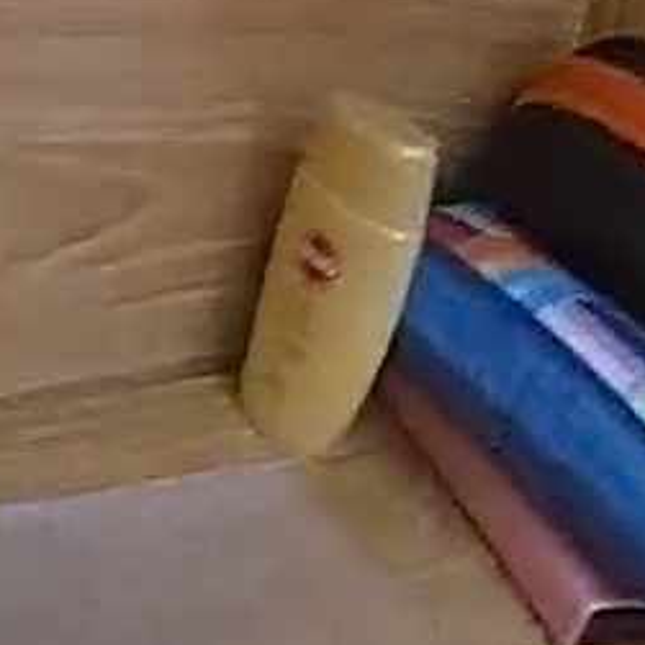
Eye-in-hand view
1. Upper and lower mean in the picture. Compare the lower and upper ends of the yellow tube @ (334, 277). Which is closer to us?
Upper
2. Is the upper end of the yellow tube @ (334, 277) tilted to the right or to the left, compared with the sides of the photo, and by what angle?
16 deg right
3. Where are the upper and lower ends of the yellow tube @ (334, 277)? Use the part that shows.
(379, 102) and (282, 451)
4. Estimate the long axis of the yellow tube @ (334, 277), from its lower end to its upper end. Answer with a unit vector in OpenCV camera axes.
(0.28, -0.87, -0.41)
